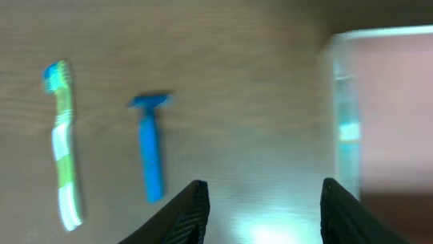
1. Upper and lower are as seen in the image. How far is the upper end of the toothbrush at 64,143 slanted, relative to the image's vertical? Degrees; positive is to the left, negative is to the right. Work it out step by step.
Ends: upper 58,60; lower 70,230
Result: 4
